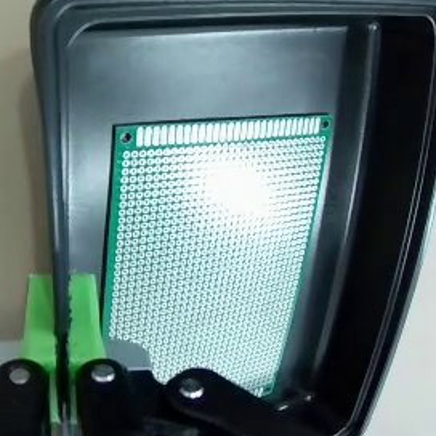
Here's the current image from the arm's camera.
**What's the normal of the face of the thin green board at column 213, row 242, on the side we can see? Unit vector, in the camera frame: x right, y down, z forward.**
[0.48, 0.42, -0.77]

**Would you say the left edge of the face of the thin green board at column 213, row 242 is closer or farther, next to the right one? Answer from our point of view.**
closer

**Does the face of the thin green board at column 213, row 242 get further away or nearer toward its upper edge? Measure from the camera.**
nearer

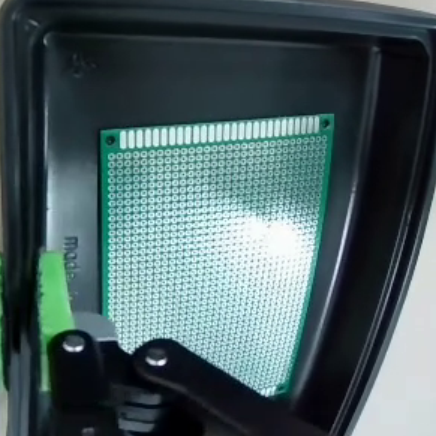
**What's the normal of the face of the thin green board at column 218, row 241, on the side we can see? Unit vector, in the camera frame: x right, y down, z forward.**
[0.36, 0.42, -0.83]

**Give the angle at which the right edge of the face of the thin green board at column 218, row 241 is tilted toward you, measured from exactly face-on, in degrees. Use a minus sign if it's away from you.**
-24

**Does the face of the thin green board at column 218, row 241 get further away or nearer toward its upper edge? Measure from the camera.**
nearer

